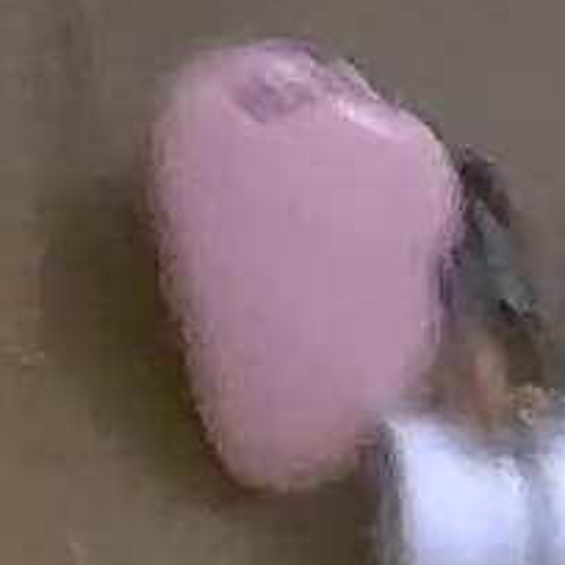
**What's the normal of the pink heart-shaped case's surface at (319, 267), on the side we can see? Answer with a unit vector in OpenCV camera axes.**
[0.15, 0.14, -0.98]

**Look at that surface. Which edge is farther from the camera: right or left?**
Right.

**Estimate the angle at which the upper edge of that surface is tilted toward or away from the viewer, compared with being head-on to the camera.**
Toward by 8 deg.

